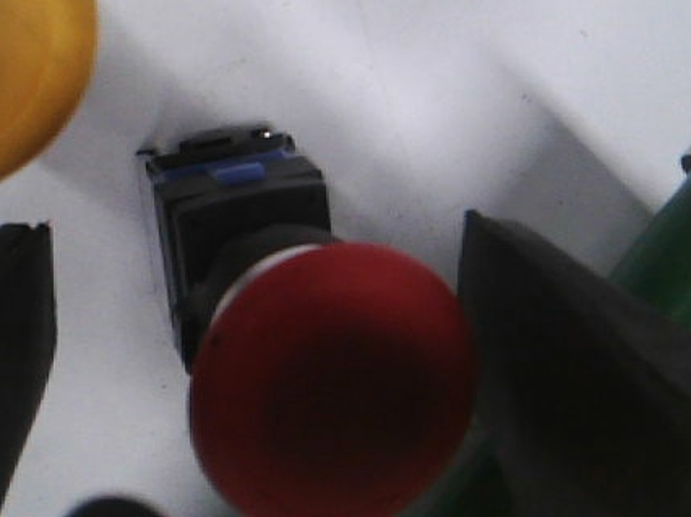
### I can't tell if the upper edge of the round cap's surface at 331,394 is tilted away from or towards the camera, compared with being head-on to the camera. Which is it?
towards the camera

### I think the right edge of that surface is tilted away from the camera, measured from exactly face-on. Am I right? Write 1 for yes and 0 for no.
1

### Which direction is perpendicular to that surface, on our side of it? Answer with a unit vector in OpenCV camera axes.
(0.33, 0.32, -0.89)

